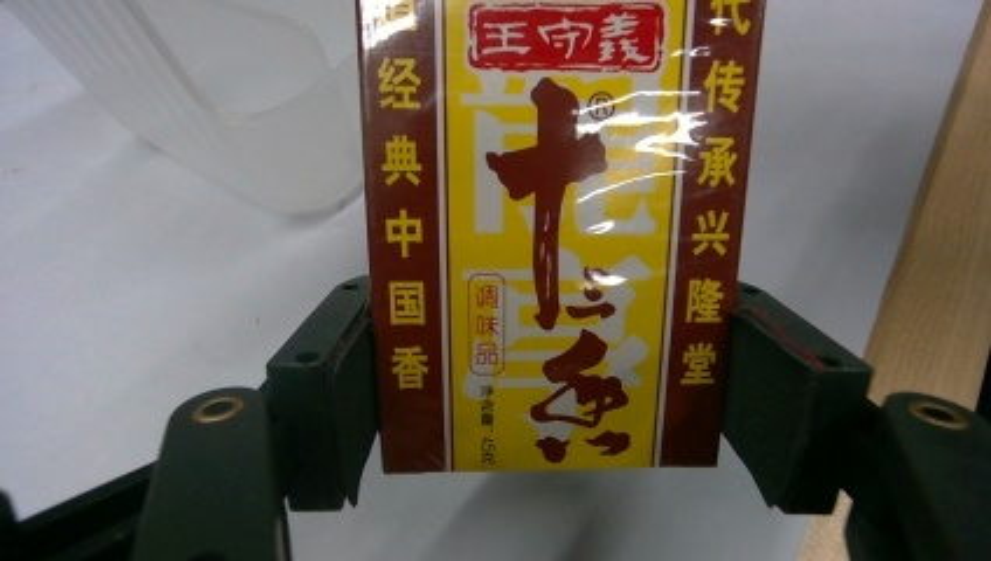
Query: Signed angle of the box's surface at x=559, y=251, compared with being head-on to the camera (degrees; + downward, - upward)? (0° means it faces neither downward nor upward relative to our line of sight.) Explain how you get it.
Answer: Normal (right, down, forward): x=0.01, y=0.20, z=-0.98
Result: 9
